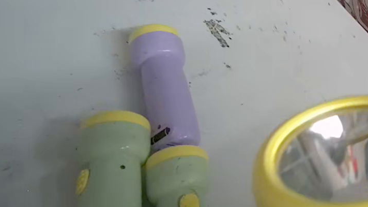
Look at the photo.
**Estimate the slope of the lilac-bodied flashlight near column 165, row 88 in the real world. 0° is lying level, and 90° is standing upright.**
2 degrees

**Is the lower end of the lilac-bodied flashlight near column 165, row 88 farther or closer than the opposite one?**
closer

